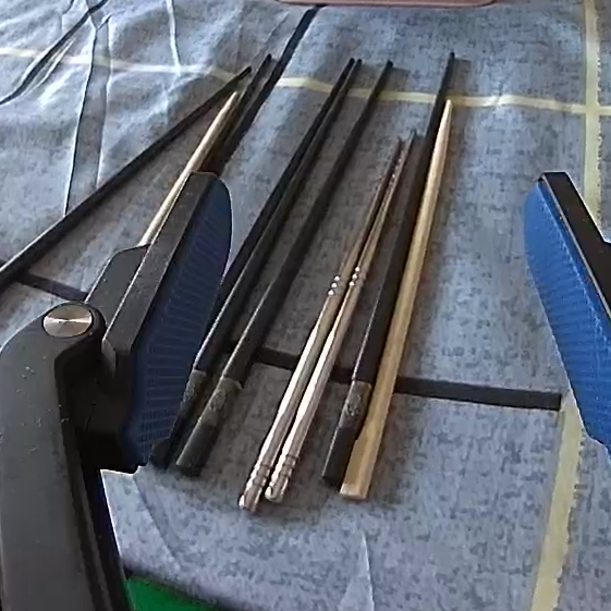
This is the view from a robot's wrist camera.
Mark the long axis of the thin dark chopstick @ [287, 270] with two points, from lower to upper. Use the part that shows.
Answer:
[182, 473] and [391, 63]
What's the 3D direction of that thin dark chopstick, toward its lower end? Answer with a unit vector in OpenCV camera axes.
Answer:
[-0.37, 0.80, -0.47]
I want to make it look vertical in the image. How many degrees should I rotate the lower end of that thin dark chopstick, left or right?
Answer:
turn it 27° right
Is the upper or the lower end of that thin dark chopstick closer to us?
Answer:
the lower end
